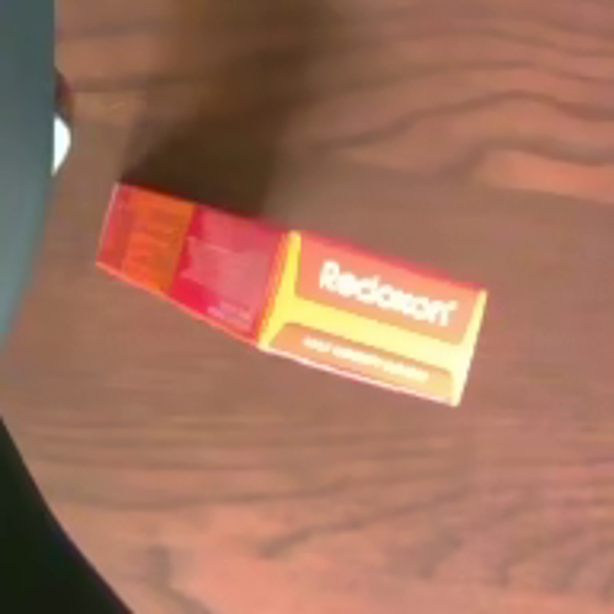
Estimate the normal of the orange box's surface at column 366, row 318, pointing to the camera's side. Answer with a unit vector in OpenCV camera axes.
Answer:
[0.49, 0.20, -0.85]
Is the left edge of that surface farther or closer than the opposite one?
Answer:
closer
